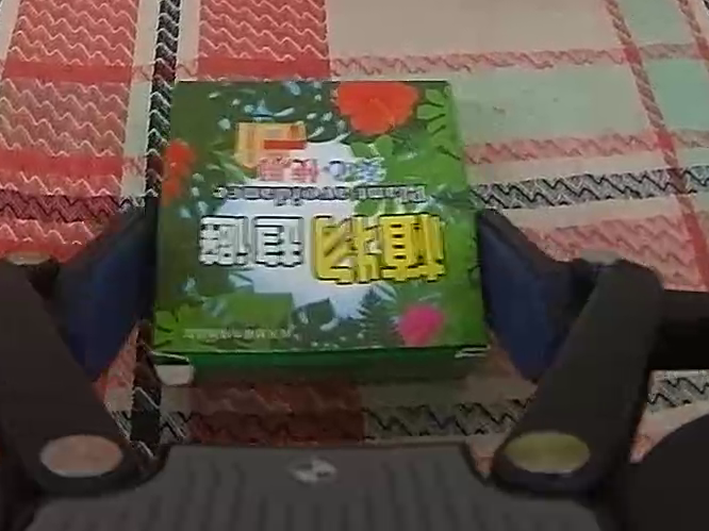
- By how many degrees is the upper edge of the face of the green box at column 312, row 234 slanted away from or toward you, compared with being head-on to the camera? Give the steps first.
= Normal (right, down, forward): (0.04, -0.40, -0.92)
Result: 26° away
